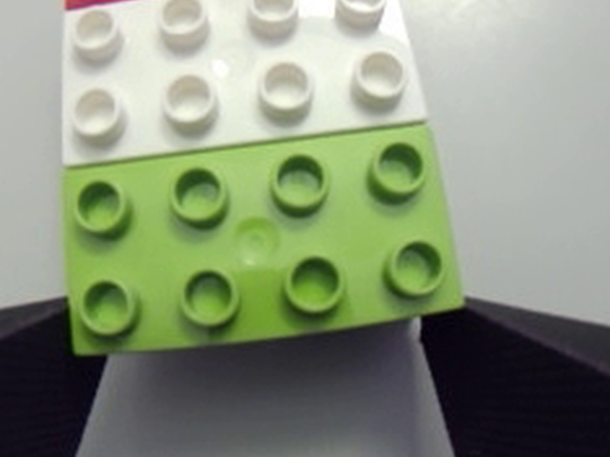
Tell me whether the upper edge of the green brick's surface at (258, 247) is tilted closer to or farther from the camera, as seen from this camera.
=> farther from the camera
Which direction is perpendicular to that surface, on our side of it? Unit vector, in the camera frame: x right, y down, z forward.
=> x=0.03, y=-0.17, z=-0.98
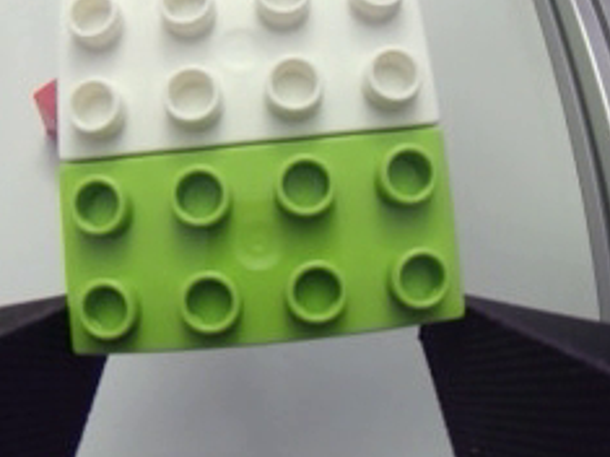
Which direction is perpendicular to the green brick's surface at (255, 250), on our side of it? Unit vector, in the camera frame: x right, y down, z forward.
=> x=0.06, y=-0.04, z=-1.00
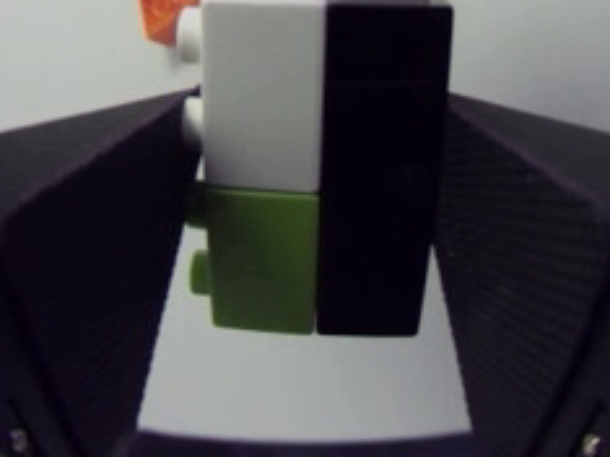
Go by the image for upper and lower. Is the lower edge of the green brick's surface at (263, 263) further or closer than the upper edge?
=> further
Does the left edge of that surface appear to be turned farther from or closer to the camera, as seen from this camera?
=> farther from the camera
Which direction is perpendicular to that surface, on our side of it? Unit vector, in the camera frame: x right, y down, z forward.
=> x=-0.08, y=0.55, z=-0.83
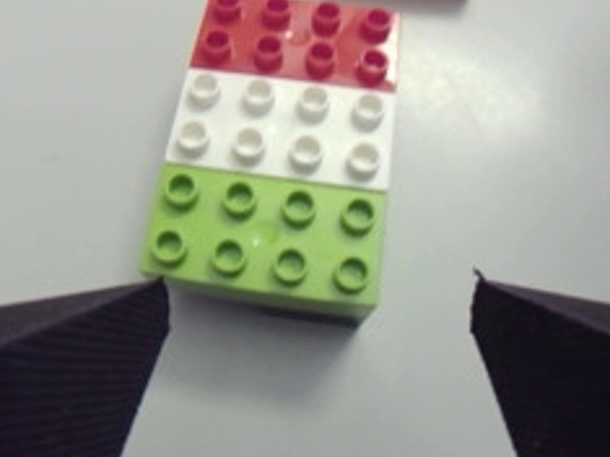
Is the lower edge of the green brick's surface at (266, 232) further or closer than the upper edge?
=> closer
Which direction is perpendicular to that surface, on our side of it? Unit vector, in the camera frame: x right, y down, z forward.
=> x=0.05, y=-0.27, z=-0.96
